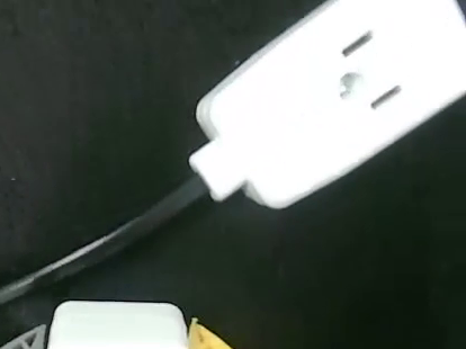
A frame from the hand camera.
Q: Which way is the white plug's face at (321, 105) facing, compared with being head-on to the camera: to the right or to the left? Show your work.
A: Normal (right, down, forward): [0.23, 0.12, -0.97]
Result: right
